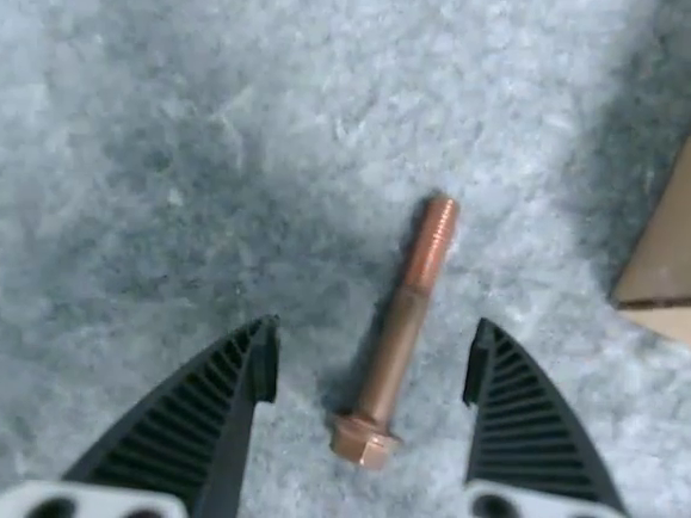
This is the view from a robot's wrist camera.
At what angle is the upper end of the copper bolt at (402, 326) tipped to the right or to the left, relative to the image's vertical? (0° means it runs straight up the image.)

19 deg right

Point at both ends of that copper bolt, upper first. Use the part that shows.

(448, 197) and (354, 462)

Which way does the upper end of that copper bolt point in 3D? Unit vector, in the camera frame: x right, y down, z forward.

(0.36, -0.92, 0.15)

